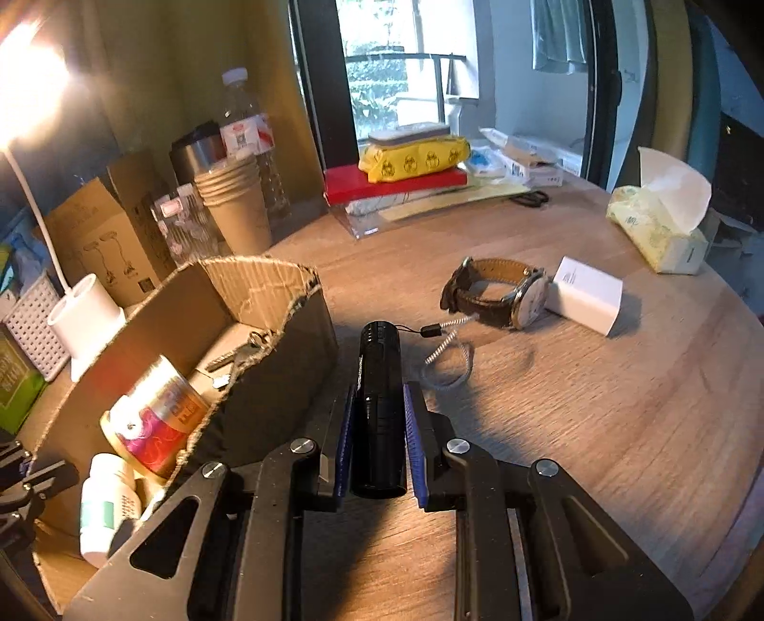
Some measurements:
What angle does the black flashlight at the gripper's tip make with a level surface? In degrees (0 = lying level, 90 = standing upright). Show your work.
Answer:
Ends: lower <377, 498>; upper <382, 321>
Axis, upper to lower (right, down, forward): [-0.02, 0.67, -0.74]
Up: [-0.13, -0.72, -0.69]
Result: 2°.
